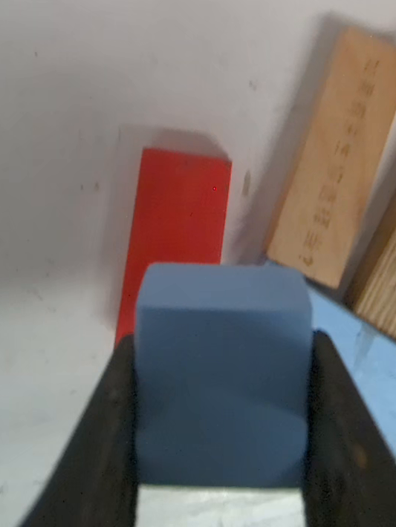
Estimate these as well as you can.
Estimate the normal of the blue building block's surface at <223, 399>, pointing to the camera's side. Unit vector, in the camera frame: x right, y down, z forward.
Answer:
(-0.02, 0.38, -0.92)
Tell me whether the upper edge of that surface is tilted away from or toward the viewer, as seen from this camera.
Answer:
toward the viewer
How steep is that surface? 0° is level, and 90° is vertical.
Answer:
11°
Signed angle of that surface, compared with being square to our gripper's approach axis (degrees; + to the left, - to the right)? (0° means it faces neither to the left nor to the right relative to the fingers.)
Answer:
-1
